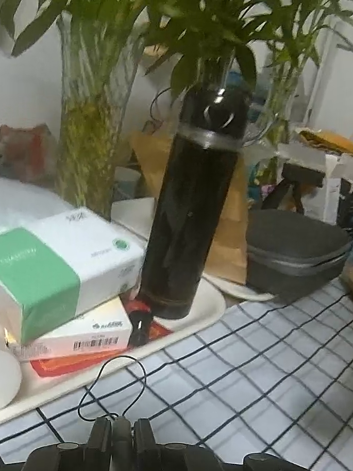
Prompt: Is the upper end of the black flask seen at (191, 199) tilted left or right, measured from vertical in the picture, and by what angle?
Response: 15° right

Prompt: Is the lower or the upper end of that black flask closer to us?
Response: The upper end

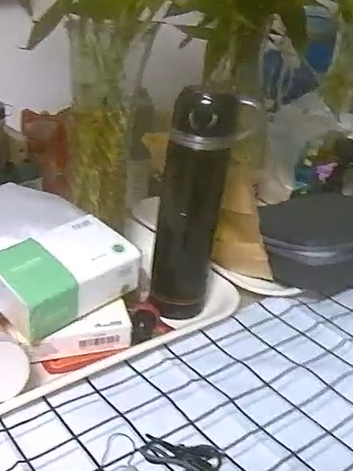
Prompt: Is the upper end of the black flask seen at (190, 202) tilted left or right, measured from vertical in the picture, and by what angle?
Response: 9° right

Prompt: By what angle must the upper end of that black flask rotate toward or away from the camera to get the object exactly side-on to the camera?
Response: Turn it 22° away from the camera

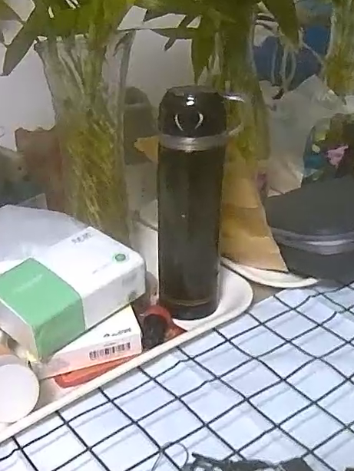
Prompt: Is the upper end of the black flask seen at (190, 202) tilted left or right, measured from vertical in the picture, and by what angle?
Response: 4° right

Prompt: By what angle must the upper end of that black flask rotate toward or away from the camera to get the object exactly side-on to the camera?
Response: Turn it 23° away from the camera

